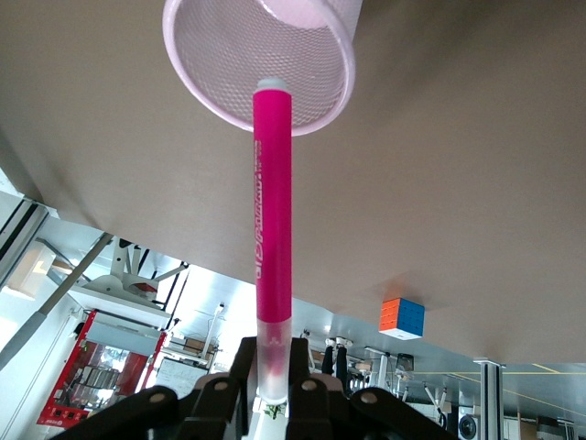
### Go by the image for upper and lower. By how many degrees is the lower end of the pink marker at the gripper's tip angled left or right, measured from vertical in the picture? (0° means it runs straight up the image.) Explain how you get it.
Ends: lower (274,403); upper (272,79)
Result: 0 degrees

